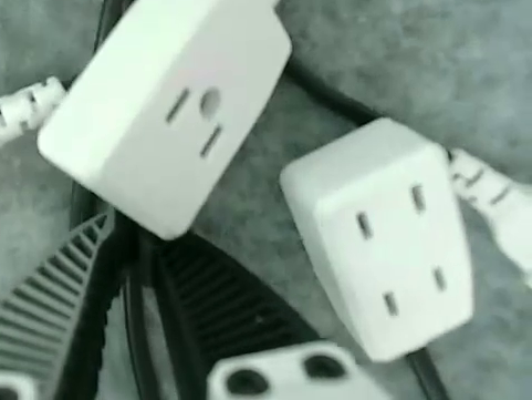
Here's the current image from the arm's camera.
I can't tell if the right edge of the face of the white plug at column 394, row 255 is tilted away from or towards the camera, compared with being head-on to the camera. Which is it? away
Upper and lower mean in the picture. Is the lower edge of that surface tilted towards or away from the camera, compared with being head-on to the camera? away
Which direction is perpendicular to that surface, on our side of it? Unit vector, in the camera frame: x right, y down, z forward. x=0.22, y=0.35, z=-0.91
